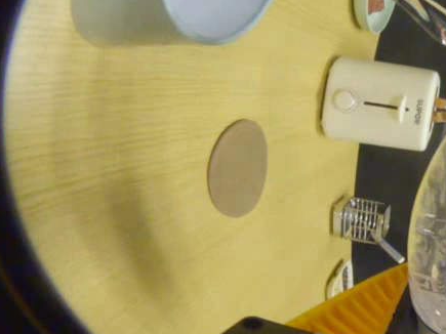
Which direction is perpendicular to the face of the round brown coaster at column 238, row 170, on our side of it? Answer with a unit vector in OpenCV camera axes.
x=0.78, y=0.17, z=-0.60
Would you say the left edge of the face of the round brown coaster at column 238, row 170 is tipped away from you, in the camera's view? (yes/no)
no
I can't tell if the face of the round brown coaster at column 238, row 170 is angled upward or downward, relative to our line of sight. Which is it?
down
